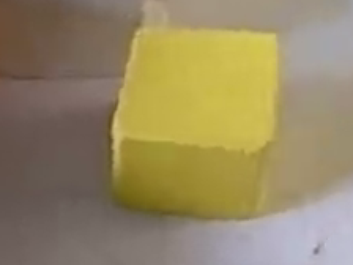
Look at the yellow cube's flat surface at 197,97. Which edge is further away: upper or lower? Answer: The upper edge
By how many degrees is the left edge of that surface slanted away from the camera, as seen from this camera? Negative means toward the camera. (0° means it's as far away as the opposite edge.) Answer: 0
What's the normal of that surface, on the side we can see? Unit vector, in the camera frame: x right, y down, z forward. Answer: [-0.01, -0.57, -0.82]
